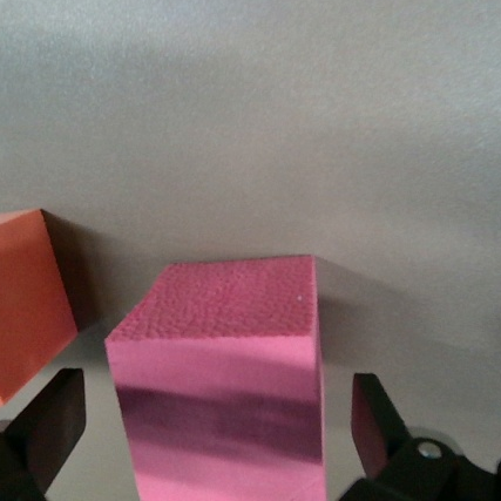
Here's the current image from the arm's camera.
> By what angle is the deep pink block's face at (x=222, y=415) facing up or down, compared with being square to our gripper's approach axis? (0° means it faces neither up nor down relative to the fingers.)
Down by 10°
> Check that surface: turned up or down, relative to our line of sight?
Down
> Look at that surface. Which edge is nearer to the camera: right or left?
Right
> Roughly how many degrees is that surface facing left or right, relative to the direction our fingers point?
Left by 8°
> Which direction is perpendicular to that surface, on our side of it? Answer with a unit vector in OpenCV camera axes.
[-0.14, 0.32, -0.94]
